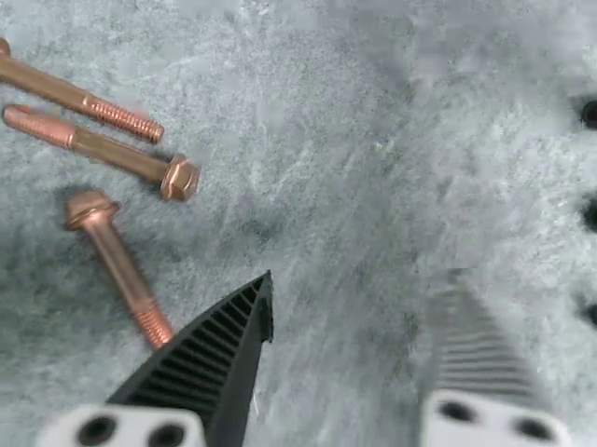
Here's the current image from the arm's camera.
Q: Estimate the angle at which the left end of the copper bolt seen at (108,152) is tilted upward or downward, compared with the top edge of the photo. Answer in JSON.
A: {"direction": "up", "degrees": 21}
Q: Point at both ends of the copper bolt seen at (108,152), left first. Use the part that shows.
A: (3,111) and (197,186)
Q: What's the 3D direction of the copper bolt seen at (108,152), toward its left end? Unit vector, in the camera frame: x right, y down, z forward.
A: (-0.93, -0.36, -0.01)
